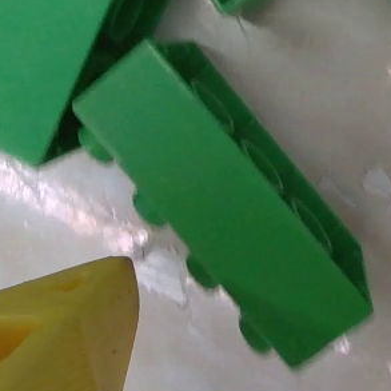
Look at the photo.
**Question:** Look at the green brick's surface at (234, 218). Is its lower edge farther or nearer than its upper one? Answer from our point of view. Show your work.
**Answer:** Normal (right, down, forward): x=-0.18, y=0.28, z=-0.94
Result: Farther.

